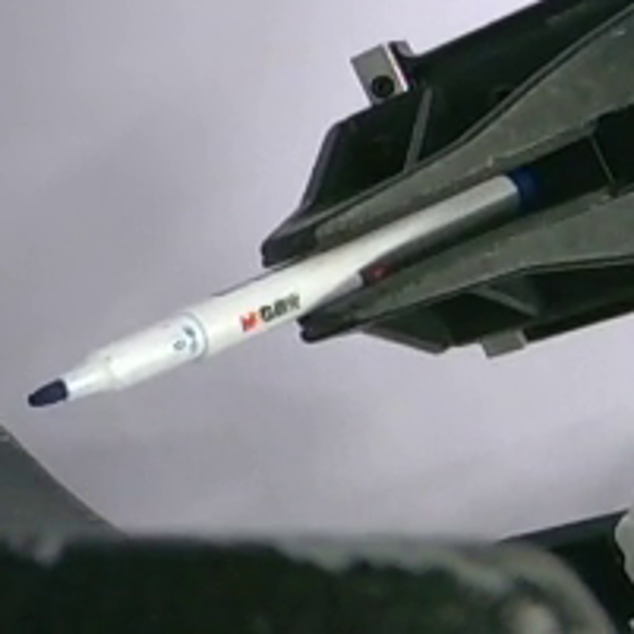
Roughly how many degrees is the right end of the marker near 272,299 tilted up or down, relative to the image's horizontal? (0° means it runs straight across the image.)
Up by 24°.
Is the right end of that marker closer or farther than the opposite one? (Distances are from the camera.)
Farther.
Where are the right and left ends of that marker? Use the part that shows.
533,181 and 31,406
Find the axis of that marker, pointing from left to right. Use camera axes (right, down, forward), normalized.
x=0.71, y=-0.35, z=0.61
